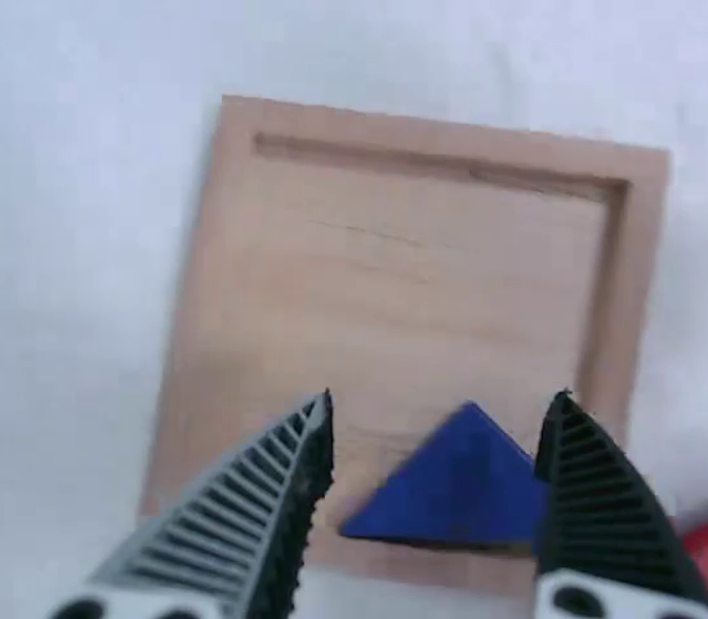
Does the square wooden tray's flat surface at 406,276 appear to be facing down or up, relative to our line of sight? up
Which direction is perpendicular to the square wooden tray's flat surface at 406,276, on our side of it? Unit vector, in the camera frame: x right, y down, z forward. [-0.03, -0.08, -1.00]
